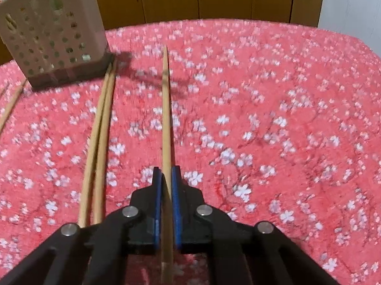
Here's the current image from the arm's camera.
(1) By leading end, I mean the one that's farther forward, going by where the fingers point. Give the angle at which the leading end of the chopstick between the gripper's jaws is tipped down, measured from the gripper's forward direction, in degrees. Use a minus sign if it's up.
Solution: -31
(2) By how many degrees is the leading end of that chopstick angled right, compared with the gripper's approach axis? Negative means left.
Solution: 0
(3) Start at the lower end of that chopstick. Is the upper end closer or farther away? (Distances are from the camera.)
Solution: farther away
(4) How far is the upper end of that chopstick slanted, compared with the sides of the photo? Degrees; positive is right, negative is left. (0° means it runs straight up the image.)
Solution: 0
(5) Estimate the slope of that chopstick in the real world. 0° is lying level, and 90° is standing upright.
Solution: 3°
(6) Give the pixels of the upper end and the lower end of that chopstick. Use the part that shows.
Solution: [165, 46] and [167, 284]
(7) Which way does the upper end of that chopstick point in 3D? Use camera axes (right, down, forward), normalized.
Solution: [-0.08, -0.78, 0.62]
